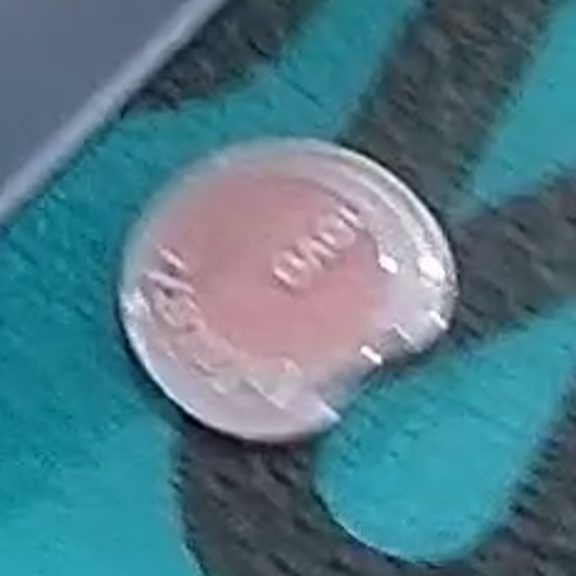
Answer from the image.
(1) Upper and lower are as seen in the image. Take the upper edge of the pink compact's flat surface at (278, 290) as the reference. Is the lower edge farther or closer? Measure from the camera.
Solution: Closer.
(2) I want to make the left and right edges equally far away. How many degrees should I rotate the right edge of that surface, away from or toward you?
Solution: Turn it away from me by 3°.
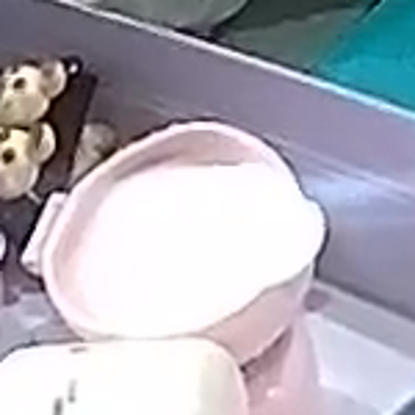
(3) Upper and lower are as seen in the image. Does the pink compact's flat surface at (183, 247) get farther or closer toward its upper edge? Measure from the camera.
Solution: Farther.
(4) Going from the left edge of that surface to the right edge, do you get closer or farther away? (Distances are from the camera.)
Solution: Closer.
